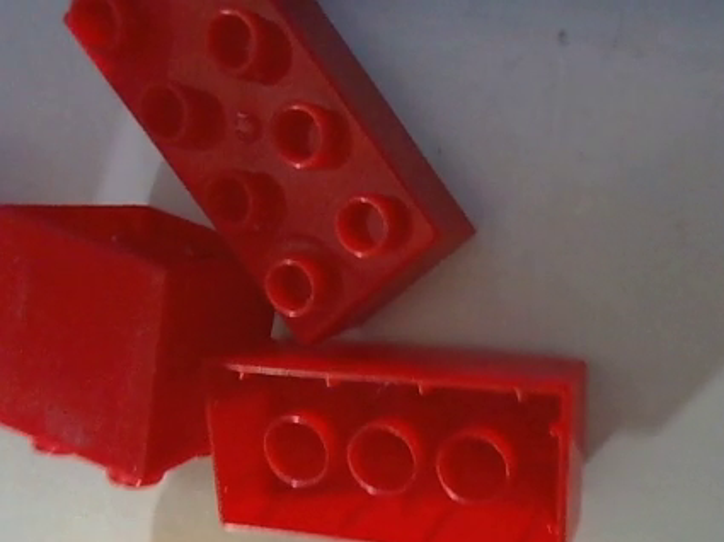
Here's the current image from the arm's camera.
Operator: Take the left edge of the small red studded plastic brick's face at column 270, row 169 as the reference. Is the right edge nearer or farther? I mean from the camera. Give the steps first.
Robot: Normal (right, down, forward): (-0.43, 0.07, -0.90)
Result: Nearer.
